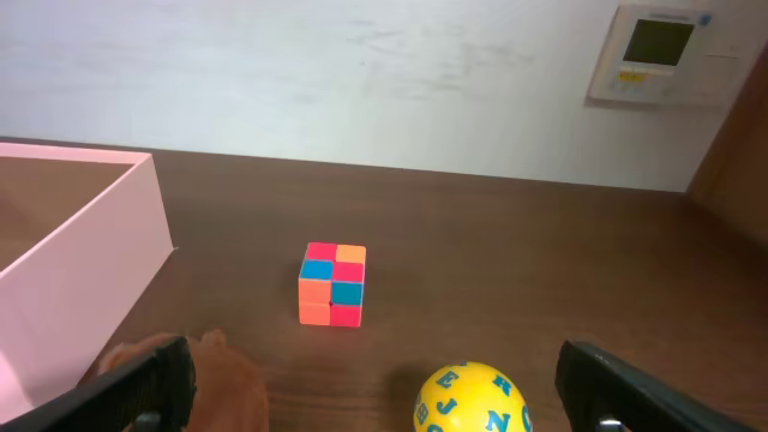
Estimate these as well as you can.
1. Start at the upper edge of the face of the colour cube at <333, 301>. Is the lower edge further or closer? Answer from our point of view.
further
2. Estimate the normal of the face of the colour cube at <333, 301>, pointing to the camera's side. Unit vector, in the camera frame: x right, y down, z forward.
[-0.03, 0.51, -0.86]
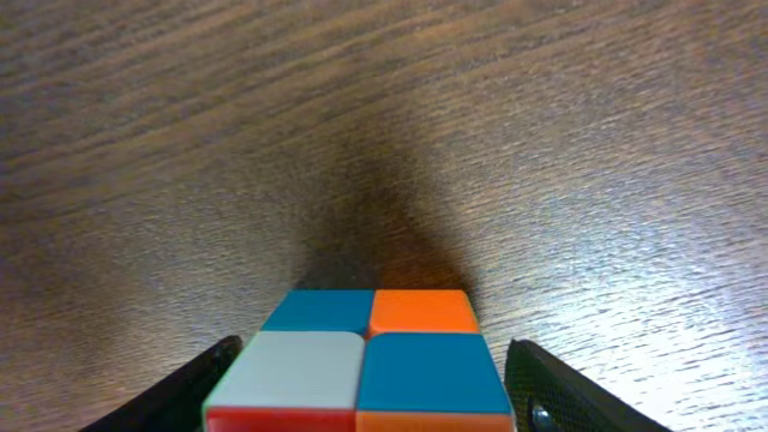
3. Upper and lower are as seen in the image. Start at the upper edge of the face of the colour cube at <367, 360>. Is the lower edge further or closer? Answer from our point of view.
closer
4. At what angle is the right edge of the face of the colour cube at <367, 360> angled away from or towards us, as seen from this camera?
towards us by 3°
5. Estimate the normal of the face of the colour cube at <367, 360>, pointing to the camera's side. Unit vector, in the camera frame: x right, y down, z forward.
[-0.01, -0.97, -0.23]
